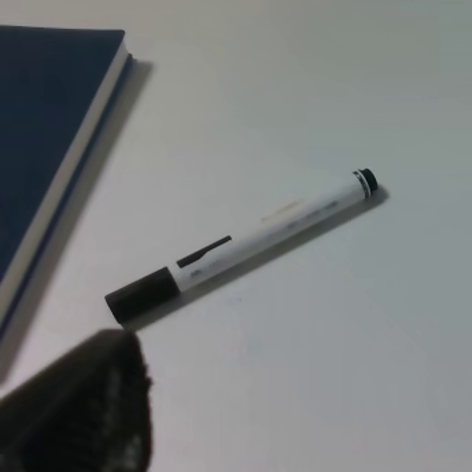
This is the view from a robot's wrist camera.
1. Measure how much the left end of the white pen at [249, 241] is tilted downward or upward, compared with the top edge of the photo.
down by 26°
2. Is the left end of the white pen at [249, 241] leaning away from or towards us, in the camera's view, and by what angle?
towards by 6°
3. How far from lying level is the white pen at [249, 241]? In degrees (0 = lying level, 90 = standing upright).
2°
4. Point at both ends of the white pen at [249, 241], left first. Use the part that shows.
[110, 309] and [376, 180]
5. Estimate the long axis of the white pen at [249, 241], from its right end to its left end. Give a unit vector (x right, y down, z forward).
(-0.89, 0.44, -0.08)
